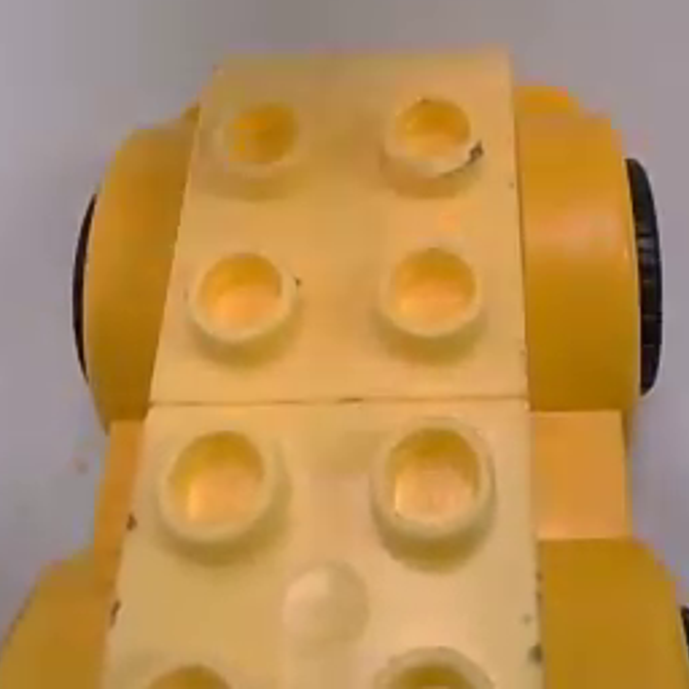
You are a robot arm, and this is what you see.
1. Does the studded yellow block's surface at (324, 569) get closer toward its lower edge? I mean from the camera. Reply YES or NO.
YES
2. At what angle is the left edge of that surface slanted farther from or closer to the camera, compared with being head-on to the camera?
9° farther from the camera
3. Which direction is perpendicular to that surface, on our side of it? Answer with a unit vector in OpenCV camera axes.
(-0.13, -0.48, -0.87)
